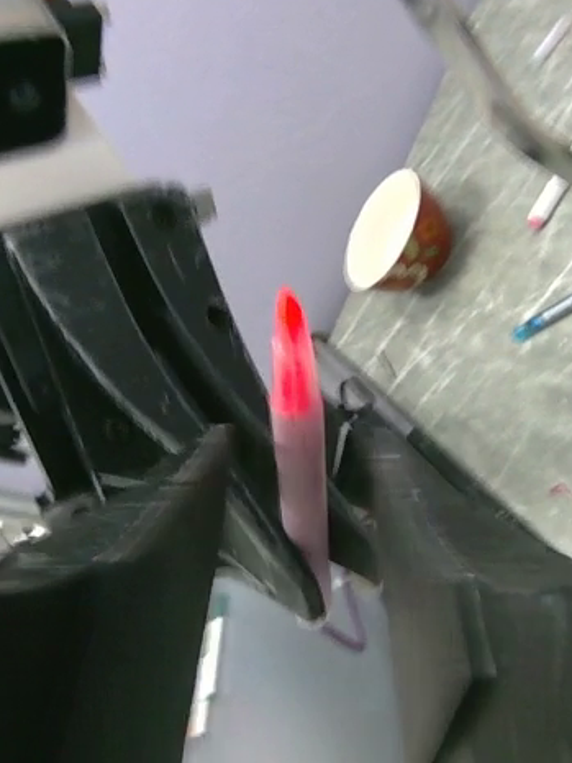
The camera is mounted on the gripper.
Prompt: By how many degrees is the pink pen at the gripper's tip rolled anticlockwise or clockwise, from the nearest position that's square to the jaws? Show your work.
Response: Ends: upper column 284, row 289; lower column 317, row 607
Axis, lower to upper (right, down, forward): (-0.09, -0.84, -0.54)
Fingers: (0.04, -0.78, 0.62)
Result: 3° anticlockwise

